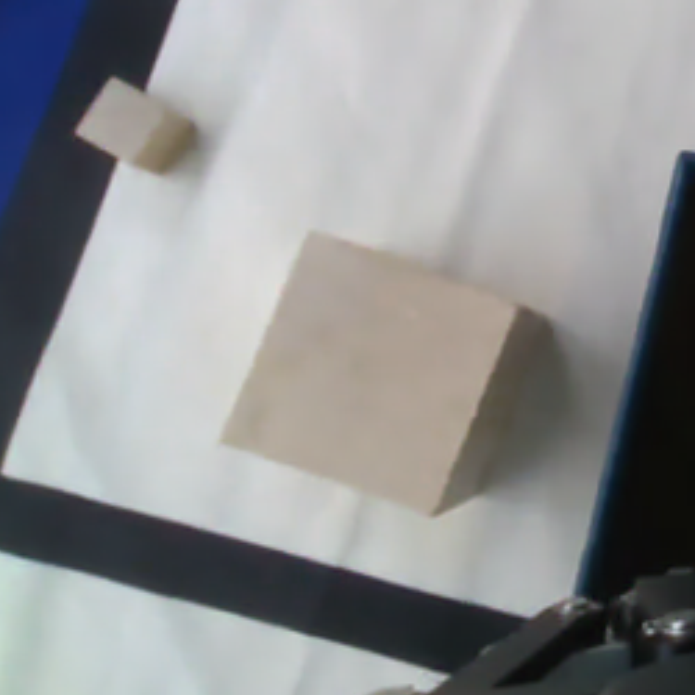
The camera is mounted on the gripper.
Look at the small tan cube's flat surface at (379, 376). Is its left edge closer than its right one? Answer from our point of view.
no
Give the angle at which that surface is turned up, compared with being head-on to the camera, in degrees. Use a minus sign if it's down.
1
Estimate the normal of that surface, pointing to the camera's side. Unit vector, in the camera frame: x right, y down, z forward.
(-0.28, -0.04, -0.96)
